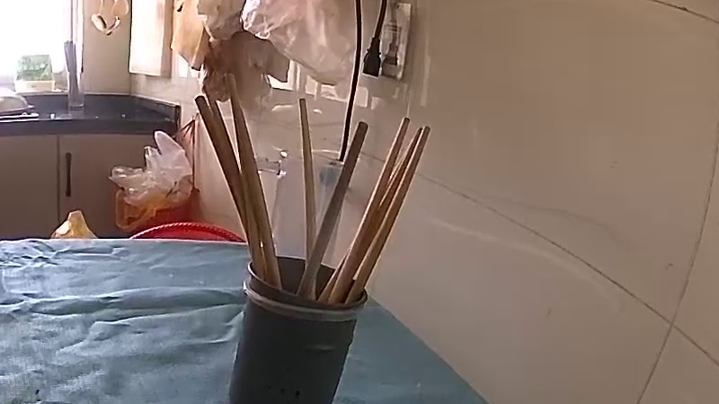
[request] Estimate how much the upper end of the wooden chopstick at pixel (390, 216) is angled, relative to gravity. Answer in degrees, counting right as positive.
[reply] 11
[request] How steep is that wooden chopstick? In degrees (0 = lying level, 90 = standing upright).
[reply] 63 degrees
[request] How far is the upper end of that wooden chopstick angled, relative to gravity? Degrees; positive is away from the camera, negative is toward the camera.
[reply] 25
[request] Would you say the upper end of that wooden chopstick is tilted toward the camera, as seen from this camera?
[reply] no
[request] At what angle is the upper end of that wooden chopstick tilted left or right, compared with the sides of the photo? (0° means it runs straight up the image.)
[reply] 23 degrees right
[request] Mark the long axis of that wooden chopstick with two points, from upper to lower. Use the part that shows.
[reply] (425, 125) and (349, 305)
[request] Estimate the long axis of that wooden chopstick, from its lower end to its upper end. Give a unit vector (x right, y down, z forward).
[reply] (0.41, -0.87, 0.26)
